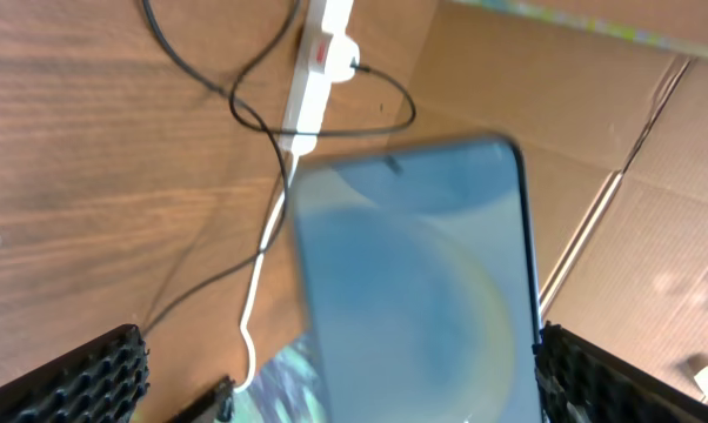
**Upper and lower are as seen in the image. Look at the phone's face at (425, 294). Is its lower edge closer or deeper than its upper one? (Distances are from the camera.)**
deeper

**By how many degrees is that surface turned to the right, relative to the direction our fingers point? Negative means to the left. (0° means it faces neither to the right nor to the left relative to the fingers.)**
-12

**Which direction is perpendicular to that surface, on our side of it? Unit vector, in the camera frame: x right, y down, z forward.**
x=-0.15, y=0.14, z=-0.98

